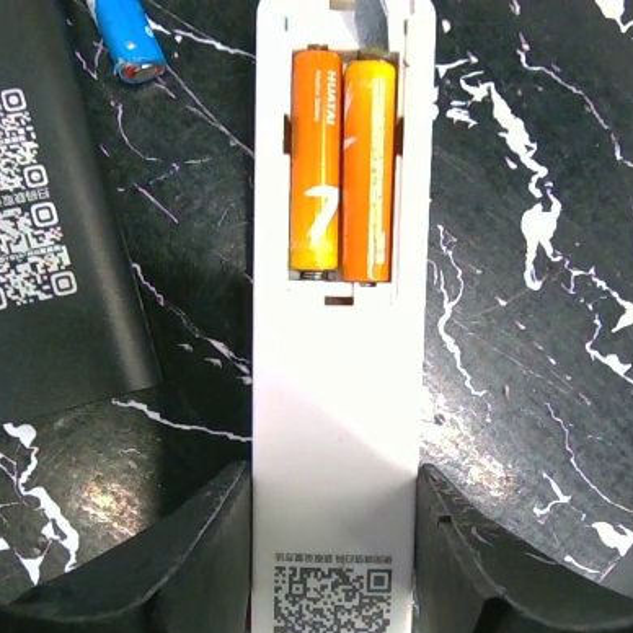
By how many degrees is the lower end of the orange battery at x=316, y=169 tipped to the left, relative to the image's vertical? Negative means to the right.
1
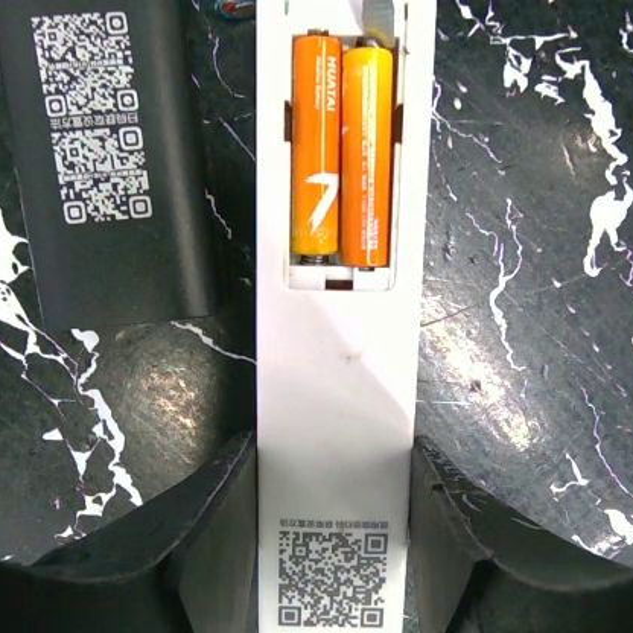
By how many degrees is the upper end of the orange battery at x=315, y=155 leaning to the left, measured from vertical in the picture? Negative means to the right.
0
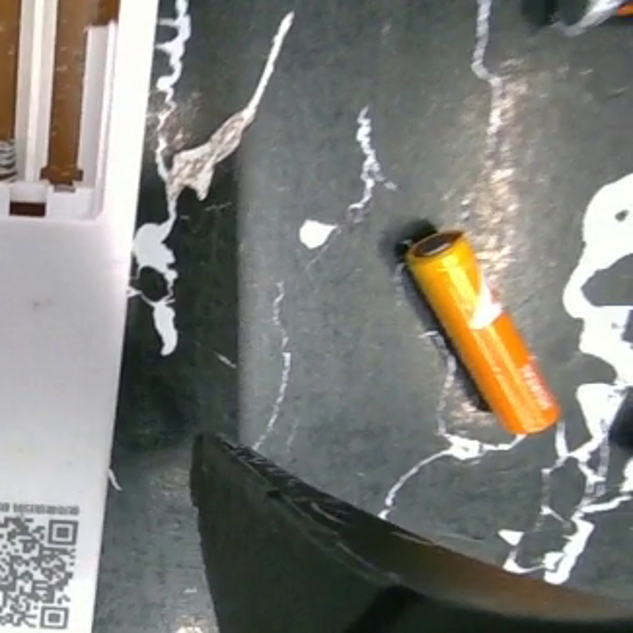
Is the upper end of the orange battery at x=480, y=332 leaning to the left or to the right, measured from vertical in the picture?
left
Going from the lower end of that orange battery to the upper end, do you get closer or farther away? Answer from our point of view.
closer
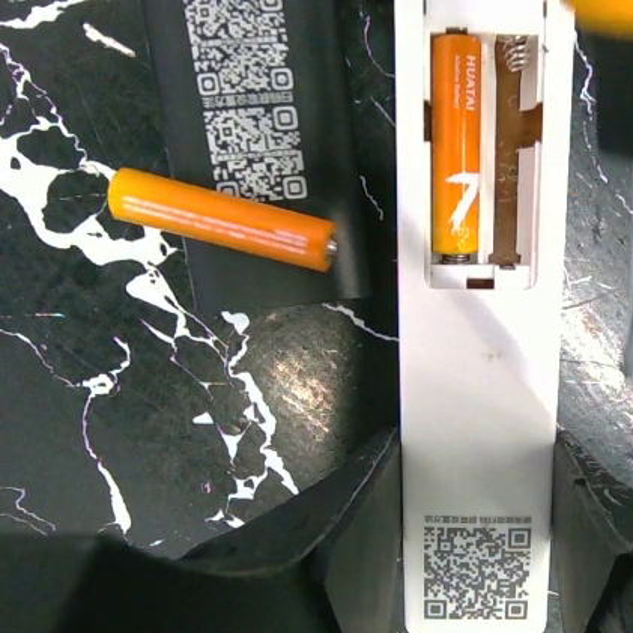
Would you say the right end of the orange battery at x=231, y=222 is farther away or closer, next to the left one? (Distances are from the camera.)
closer
